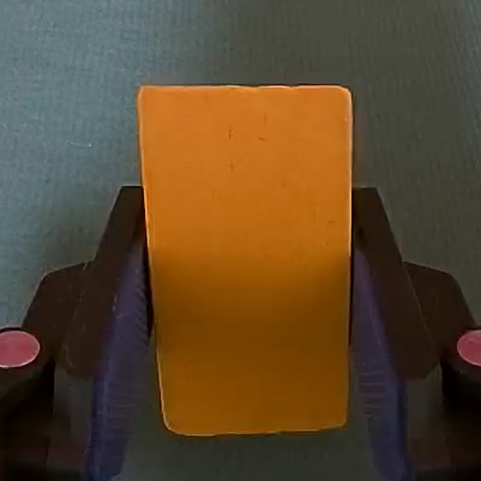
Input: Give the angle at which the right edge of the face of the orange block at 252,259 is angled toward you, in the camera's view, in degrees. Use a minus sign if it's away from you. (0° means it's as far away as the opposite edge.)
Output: 0
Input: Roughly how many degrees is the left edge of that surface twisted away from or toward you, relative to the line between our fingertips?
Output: 0°
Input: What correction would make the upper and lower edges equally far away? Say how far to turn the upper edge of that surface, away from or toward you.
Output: turn it away from me by 26°
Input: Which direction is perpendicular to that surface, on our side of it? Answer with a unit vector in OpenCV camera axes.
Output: x=-0.01, y=0.41, z=-0.91
